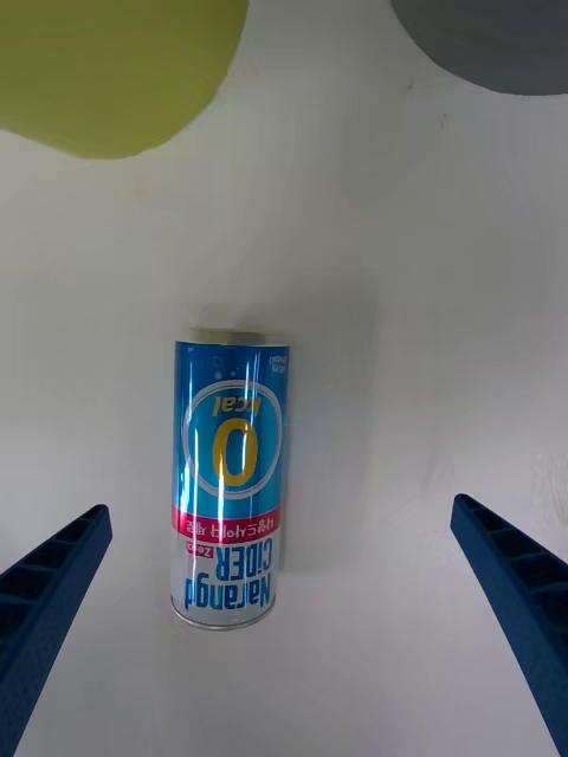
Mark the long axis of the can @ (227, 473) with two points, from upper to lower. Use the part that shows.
(235, 332) and (218, 629)
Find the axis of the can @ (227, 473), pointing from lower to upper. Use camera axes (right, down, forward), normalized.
[0.07, -0.99, -0.12]
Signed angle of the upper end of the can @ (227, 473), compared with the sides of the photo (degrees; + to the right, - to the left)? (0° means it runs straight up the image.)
3
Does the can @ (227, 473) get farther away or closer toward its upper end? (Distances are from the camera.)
closer
